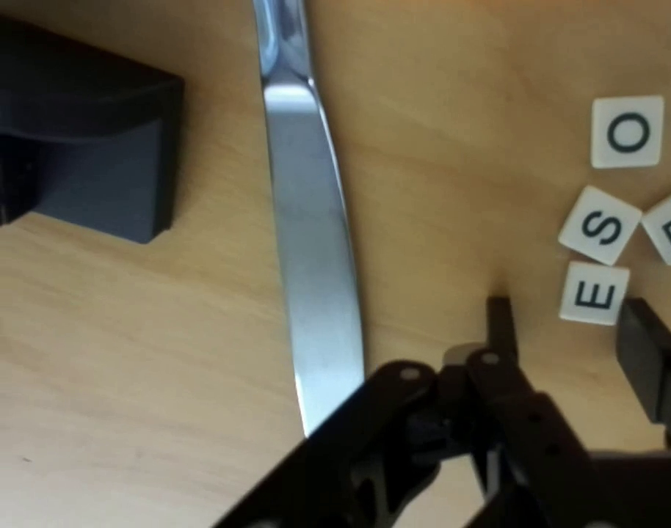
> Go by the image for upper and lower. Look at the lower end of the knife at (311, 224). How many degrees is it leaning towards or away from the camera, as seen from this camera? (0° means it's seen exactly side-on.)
17 degrees away.
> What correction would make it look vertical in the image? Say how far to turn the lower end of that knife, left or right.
Turn it 8 degrees left.
